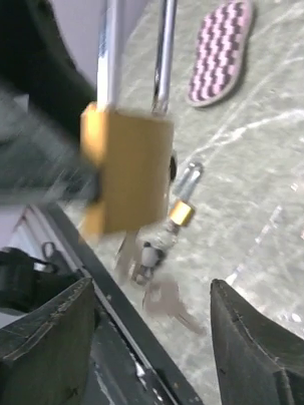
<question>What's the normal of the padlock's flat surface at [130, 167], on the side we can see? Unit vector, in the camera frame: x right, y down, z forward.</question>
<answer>(0.82, 0.07, -0.57)</answer>
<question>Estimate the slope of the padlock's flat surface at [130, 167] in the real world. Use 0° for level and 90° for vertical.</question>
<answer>75 degrees</answer>
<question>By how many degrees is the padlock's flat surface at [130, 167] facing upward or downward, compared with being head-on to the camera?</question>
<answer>1 degree downward</answer>
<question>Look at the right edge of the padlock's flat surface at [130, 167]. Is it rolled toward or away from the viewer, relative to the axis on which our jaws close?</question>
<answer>away from the viewer</answer>
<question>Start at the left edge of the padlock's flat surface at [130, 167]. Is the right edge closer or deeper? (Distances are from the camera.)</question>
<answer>deeper</answer>
